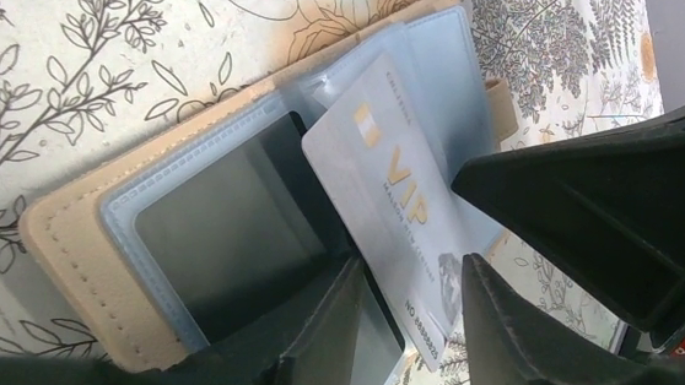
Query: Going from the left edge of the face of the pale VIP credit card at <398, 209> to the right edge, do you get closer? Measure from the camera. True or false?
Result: False
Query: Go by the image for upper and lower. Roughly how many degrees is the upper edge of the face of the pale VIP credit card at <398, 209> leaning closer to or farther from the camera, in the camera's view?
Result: 4 degrees farther
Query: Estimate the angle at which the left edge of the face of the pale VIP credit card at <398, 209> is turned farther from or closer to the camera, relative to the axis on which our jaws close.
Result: 60 degrees closer
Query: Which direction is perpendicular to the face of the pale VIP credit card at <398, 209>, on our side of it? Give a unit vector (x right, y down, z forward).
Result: x=0.79, y=-0.05, z=-0.62
